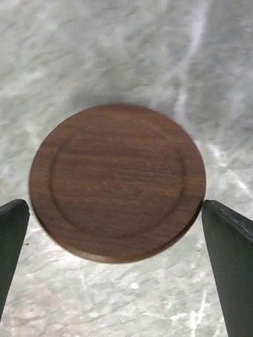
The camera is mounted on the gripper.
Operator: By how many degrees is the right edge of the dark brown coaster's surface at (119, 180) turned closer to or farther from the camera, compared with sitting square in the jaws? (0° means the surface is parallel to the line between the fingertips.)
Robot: 2° farther from the camera.
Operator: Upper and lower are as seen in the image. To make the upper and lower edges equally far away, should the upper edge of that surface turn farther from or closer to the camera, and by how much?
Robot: Turn it 5° closer to the camera.
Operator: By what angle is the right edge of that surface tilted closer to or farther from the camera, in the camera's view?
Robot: 1° farther from the camera.
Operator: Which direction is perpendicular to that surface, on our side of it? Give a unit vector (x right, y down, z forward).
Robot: (0.03, -0.13, -0.99)
